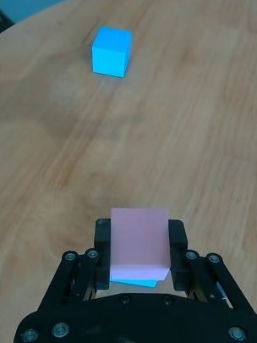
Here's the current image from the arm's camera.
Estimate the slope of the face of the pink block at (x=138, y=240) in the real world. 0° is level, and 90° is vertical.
6 deg
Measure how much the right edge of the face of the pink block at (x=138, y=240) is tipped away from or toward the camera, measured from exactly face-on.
Away by 2 deg
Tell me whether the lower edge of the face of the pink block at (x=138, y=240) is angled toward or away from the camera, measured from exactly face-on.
Toward
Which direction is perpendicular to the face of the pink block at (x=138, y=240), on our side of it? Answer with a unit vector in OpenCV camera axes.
[0.01, -0.58, -0.81]
